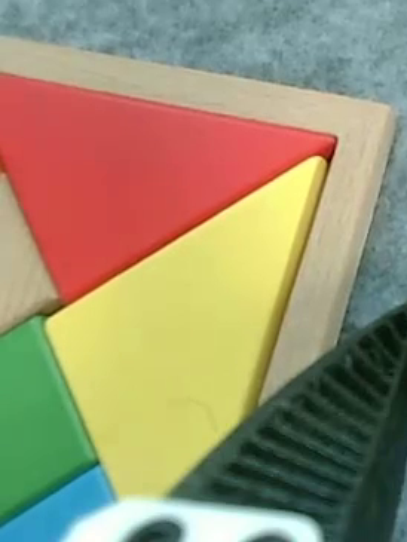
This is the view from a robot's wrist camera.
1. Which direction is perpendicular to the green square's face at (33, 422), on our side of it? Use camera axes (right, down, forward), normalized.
[-0.43, -0.18, -0.89]
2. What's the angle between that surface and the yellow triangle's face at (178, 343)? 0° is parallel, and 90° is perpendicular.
2°
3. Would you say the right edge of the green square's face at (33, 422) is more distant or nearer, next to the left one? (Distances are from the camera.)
nearer
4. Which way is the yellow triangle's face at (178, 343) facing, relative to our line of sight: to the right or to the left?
to the left
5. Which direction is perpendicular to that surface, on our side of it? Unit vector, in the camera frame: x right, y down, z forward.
[-0.45, -0.16, -0.88]
